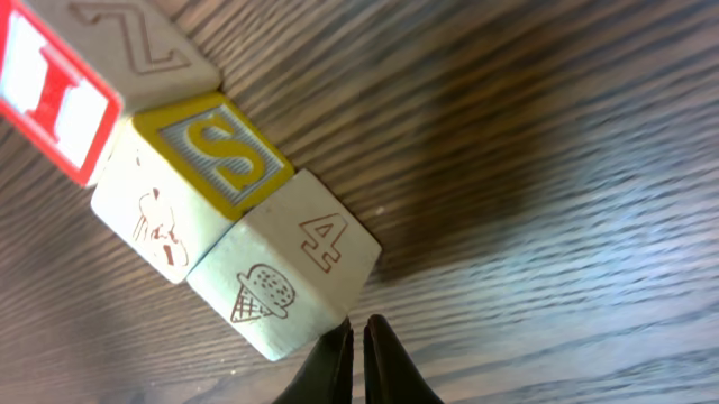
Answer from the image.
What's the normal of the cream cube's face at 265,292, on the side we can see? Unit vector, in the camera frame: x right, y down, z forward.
[-0.23, 0.30, -0.92]
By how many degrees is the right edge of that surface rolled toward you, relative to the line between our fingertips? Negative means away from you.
14
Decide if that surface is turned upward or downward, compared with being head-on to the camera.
downward
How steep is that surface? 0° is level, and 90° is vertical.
10 degrees
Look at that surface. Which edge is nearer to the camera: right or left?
the right edge
